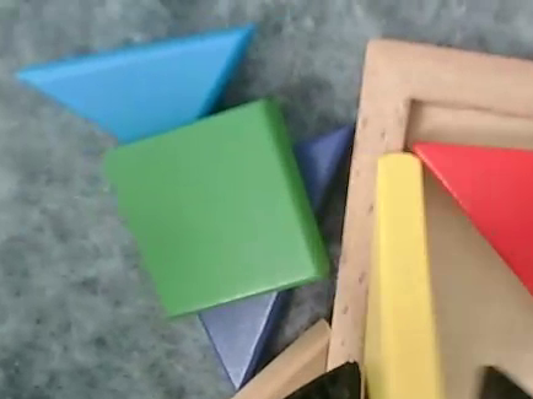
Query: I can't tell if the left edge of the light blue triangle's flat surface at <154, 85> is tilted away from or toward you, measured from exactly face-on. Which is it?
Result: away
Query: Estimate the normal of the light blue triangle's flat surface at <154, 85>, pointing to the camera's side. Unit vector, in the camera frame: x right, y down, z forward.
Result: [-0.29, 0.18, -0.94]
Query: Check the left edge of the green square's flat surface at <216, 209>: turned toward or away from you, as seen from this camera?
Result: away
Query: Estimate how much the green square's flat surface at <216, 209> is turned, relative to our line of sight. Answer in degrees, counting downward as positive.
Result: 8
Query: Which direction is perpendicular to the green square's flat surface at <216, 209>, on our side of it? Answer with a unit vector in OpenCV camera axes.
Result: [-0.33, 0.11, -0.94]
